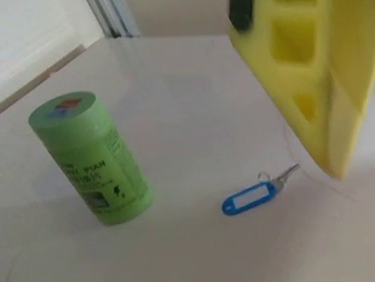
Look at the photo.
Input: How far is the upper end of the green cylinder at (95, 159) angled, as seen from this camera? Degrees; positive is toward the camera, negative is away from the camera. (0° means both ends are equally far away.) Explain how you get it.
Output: Ends: upper (55, 98); lower (133, 217)
Axis, lower to upper (right, down, forward): [-0.36, -0.79, -0.49]
Result: 28
